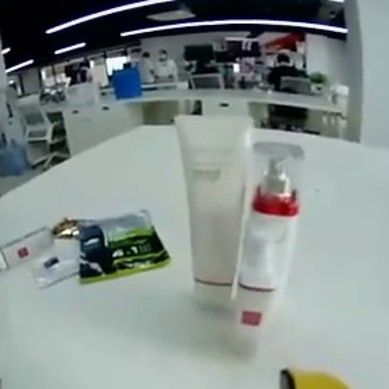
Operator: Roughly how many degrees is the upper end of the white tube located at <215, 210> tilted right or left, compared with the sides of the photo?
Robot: 0 deg.
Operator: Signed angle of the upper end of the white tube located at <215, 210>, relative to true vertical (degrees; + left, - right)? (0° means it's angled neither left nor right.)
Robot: 0
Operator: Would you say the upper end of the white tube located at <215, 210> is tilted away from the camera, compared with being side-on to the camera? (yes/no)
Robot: No.
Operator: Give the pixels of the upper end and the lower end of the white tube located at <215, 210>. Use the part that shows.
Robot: <212, 114> and <213, 306>
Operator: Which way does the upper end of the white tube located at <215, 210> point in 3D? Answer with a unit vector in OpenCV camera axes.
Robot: x=-0.04, y=-0.94, z=-0.35
